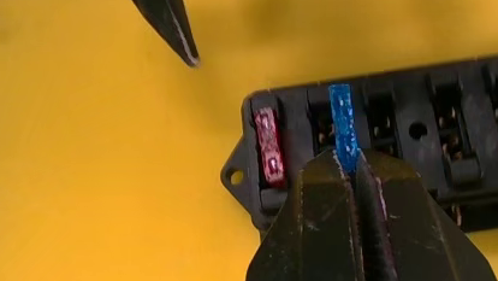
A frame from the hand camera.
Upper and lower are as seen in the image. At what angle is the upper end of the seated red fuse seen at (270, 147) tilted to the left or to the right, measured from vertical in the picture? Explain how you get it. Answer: Ends: upper (263, 107); lower (276, 188)
Result: 9° to the left
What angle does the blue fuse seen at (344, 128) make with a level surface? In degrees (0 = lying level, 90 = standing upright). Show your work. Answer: Ends: upper (337, 83); lower (351, 174)
Axis, lower to upper (right, down, forward): (0.01, -0.81, 0.59)
Up: (-0.18, -0.27, -0.95)
Result: 20°
